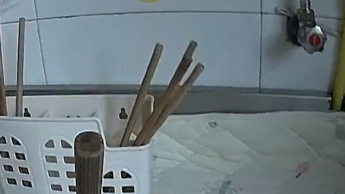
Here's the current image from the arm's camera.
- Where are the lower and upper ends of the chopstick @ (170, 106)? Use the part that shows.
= (138, 146) and (202, 64)
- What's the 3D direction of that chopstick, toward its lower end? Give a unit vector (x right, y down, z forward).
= (-0.48, 0.61, 0.63)
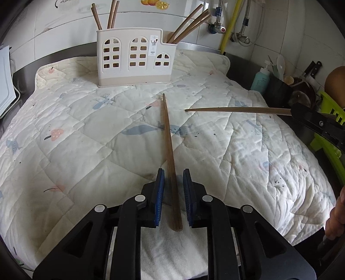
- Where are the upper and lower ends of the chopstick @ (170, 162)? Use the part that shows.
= (163, 93) and (179, 231)
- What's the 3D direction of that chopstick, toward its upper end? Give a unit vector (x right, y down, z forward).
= (-0.10, -0.71, 0.70)
